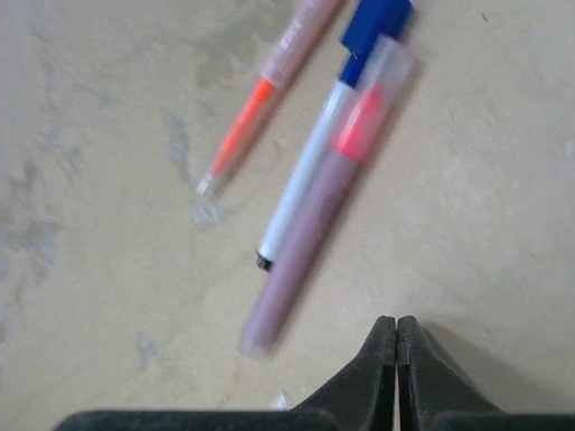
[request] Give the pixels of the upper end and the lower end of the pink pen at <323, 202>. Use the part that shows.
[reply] <401, 44> and <249, 355>
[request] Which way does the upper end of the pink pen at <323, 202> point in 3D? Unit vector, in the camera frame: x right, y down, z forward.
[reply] (0.42, -0.88, -0.23)
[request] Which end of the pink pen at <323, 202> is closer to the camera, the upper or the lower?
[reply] Upper.
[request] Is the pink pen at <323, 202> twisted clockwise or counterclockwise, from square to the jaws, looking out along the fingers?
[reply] CW.
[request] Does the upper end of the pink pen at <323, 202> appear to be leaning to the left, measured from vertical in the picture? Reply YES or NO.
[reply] NO
